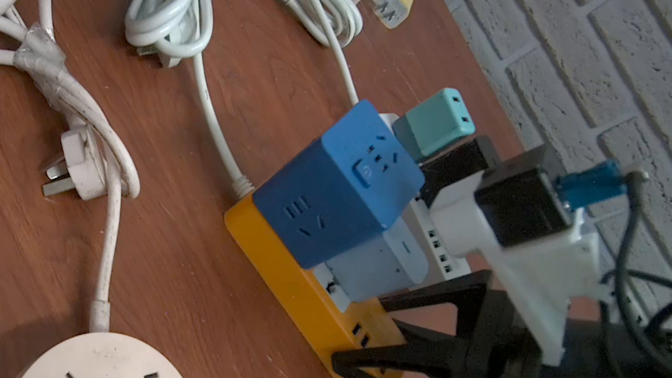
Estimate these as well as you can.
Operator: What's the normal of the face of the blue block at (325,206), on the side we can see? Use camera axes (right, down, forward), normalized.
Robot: (-0.31, 0.37, -0.88)
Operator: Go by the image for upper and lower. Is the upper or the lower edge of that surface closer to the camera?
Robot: upper
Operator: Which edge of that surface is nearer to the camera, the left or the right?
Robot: right
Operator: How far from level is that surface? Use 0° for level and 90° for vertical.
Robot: 86 degrees
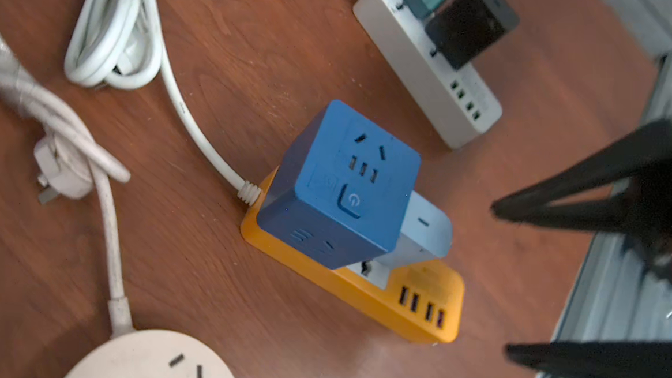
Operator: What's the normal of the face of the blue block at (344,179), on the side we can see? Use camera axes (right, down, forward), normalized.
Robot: (0.46, -0.31, -0.83)
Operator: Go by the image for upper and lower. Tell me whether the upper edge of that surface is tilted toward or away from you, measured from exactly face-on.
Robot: away
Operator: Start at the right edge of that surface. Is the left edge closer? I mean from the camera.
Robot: yes
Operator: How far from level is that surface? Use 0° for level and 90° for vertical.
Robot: 4 degrees
